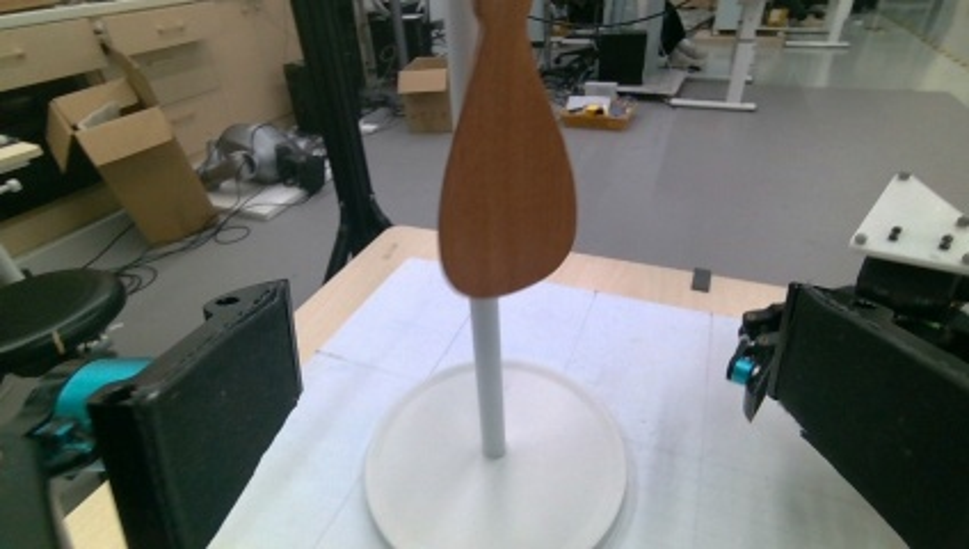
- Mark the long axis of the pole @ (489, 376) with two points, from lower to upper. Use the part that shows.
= (495, 458) and (483, 297)
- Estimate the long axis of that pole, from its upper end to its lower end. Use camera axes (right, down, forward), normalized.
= x=0.05, y=0.78, z=0.63
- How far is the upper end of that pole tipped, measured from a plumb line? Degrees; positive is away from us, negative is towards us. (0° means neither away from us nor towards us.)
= -5
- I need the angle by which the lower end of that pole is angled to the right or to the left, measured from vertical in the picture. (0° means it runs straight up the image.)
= To the right by 4 degrees.
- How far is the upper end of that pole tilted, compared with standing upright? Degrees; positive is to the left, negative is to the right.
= 0
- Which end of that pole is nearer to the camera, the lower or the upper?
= The upper end.
